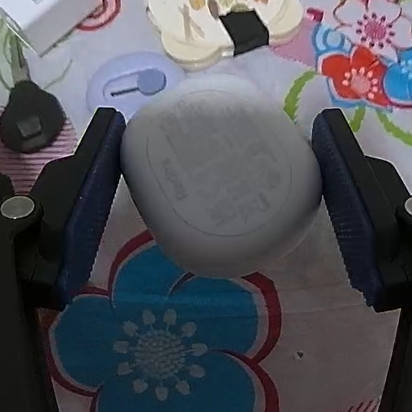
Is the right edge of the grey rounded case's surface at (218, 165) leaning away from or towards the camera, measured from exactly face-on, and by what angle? towards by 3°
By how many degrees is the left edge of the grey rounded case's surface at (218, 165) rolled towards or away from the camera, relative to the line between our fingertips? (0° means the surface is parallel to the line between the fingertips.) away by 3°
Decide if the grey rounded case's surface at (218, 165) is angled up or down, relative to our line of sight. up
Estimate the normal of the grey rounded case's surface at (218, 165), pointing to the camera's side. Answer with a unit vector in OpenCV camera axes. [-0.08, -0.23, -0.97]
